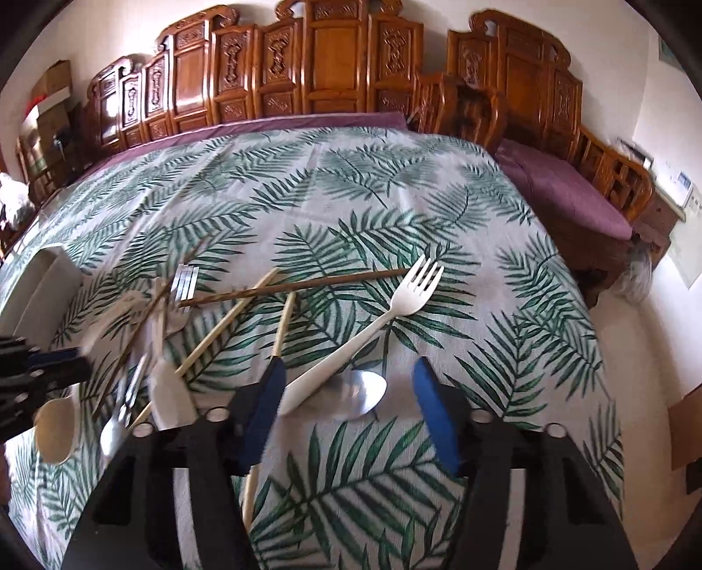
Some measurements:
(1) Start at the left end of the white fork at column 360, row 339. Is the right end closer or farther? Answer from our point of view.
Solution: farther
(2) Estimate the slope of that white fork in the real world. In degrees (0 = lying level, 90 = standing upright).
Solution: 2 deg
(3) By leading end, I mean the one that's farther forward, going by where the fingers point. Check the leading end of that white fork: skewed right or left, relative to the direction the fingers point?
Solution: right
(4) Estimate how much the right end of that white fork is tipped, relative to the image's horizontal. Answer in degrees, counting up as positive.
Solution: 40
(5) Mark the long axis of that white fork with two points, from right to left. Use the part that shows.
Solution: column 443, row 267 and column 274, row 408
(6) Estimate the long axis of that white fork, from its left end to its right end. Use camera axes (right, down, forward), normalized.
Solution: (0.72, -0.50, 0.48)
